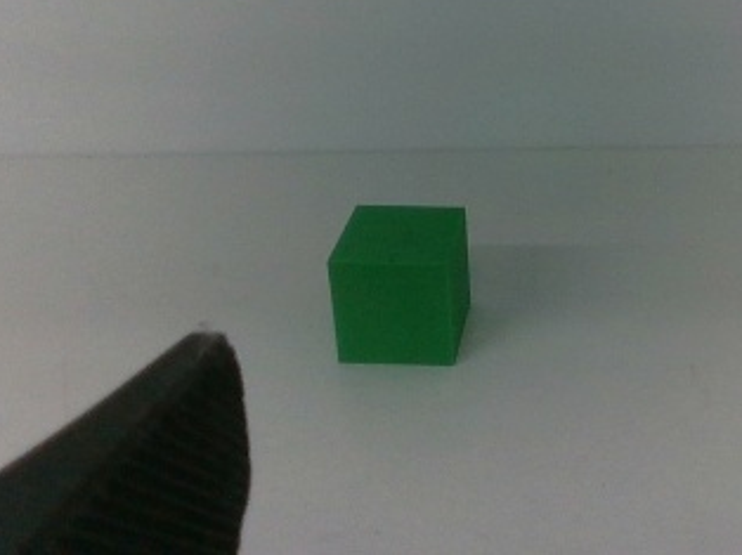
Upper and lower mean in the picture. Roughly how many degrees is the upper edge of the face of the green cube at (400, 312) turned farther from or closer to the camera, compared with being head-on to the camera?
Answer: Closer to the camera by 35°
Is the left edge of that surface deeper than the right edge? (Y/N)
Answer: Y
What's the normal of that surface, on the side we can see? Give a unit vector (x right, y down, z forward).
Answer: x=-0.19, y=0.53, z=-0.82
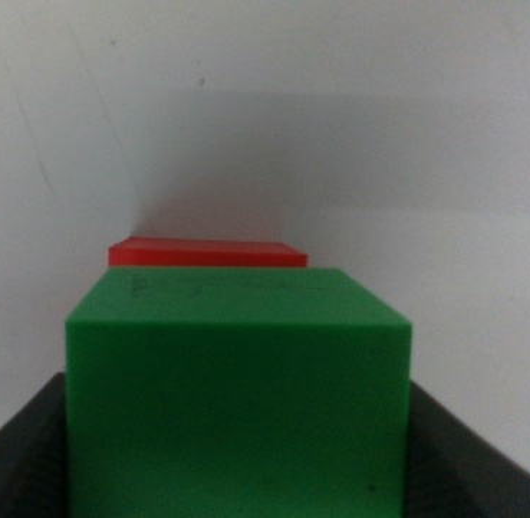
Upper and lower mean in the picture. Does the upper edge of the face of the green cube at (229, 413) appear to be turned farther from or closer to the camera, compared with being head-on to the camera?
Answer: Closer to the camera
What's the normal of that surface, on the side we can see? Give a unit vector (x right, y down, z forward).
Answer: x=0.13, y=0.09, z=-0.99
